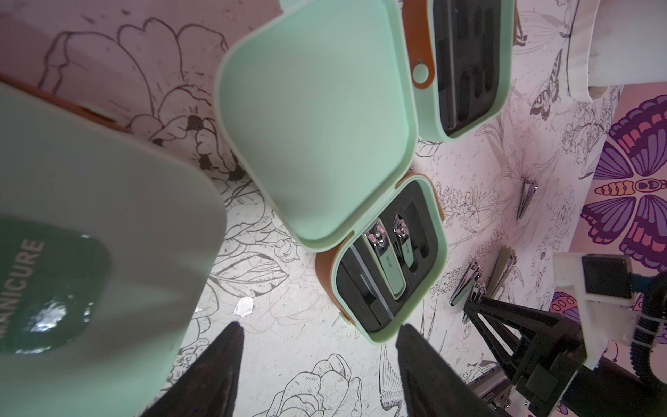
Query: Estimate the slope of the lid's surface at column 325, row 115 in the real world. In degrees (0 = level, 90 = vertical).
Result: 8 degrees
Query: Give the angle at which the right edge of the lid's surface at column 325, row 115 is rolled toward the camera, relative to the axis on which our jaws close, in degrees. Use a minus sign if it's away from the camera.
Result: -34
